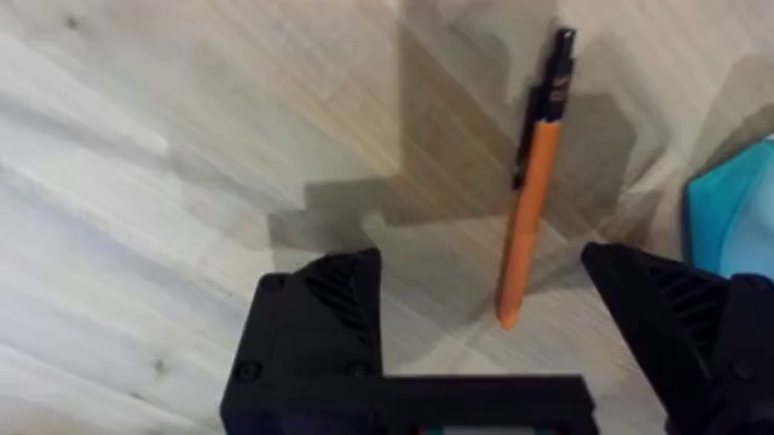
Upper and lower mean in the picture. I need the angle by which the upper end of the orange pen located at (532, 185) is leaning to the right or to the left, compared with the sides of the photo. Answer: right by 11°
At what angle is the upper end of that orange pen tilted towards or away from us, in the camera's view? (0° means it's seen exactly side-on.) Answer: towards by 28°
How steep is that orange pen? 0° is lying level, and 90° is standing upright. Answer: 0°
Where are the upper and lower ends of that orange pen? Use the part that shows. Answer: (562, 28) and (505, 329)
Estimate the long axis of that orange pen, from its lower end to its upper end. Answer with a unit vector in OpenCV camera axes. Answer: (0.00, -0.86, -0.51)
